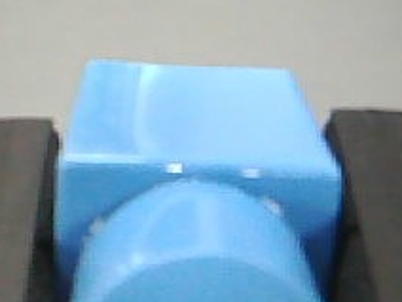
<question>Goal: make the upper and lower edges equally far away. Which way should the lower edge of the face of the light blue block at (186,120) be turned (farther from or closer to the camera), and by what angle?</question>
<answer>turn it farther from the camera by 56°</answer>
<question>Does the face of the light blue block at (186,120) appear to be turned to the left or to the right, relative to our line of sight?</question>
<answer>to the right</answer>
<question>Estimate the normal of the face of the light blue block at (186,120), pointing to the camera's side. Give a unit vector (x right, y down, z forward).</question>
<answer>x=0.12, y=-0.80, z=-0.58</answer>
